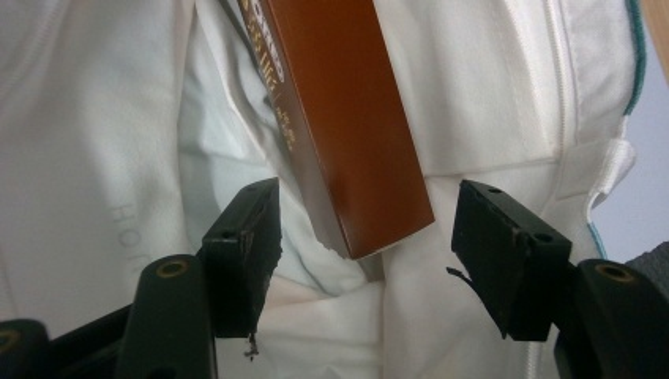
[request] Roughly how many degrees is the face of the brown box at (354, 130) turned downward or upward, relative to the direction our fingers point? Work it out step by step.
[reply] Normal (right, down, forward): (0.32, 0.05, -0.95)
Fingers: (-0.01, -0.31, 0.95)
Result: 15° upward
